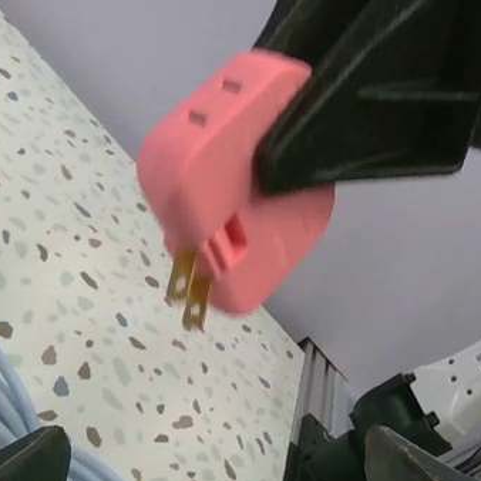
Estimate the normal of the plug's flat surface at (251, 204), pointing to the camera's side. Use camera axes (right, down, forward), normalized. [0.70, 0.35, -0.62]
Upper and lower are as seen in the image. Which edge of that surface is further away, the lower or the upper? The lower edge
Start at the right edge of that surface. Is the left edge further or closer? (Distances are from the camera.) Closer
